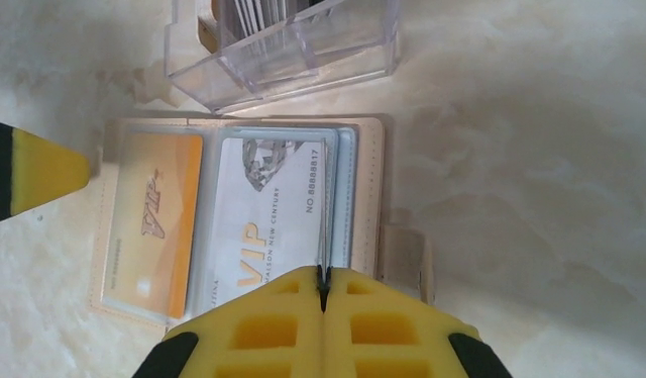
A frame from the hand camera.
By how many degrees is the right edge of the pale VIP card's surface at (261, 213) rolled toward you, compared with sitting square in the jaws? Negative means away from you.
25
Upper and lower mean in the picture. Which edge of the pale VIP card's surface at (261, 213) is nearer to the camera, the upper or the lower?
lower
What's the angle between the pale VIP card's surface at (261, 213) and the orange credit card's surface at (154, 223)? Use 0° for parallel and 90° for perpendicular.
6 degrees
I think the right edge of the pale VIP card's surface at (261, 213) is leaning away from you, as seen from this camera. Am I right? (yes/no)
no
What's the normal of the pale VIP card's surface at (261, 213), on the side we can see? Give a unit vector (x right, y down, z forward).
(-0.43, -0.16, -0.89)
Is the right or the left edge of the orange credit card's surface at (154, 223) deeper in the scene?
left
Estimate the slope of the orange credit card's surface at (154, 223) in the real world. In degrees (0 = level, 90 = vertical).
4 degrees
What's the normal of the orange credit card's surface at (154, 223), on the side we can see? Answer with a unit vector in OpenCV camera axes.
(-0.49, -0.08, -0.87)
